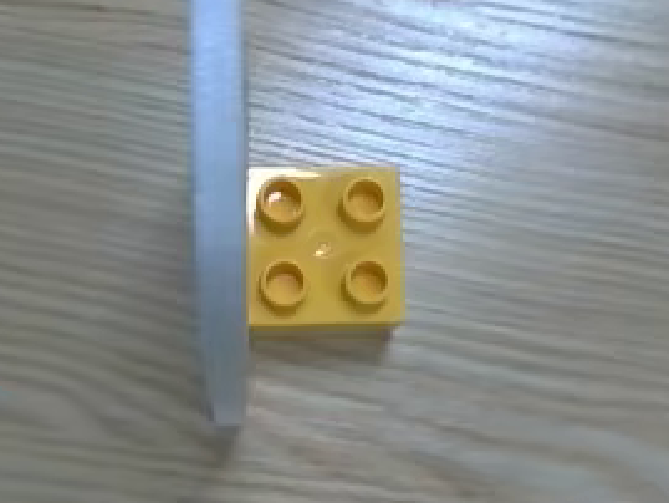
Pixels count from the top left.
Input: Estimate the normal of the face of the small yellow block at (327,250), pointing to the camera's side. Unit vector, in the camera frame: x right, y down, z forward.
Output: (0.08, -0.04, -1.00)
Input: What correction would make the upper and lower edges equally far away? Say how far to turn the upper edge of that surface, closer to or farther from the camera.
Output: turn it closer to the camera by 2°
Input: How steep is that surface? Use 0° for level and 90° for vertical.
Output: 10°
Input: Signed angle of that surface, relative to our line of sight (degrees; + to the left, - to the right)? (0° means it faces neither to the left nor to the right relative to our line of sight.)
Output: -4
